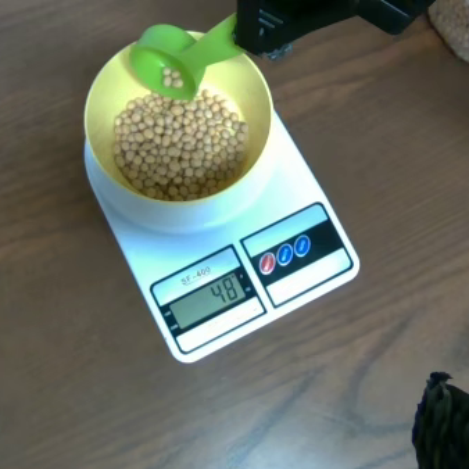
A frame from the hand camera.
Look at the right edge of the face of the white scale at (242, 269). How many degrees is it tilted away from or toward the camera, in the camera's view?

7° away from the camera

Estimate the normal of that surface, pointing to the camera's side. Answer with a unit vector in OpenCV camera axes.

x=0.11, y=-0.17, z=-0.98

